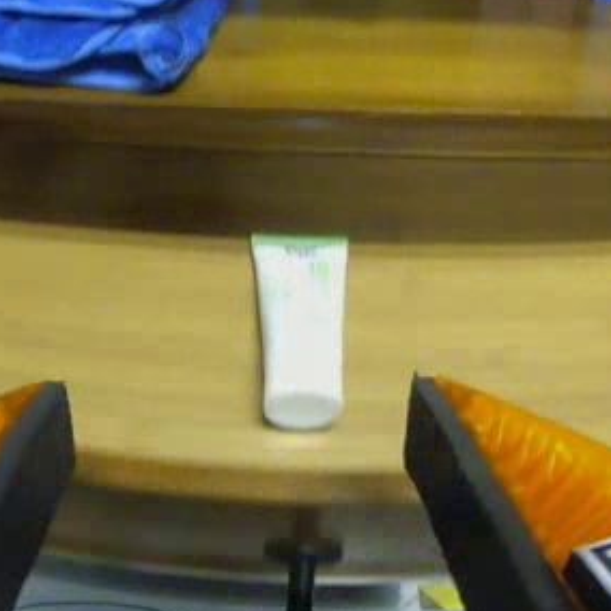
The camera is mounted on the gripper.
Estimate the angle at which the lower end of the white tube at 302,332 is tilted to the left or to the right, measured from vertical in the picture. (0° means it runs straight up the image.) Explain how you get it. Ends: lower 300,429; upper 302,234
Result: 0°.
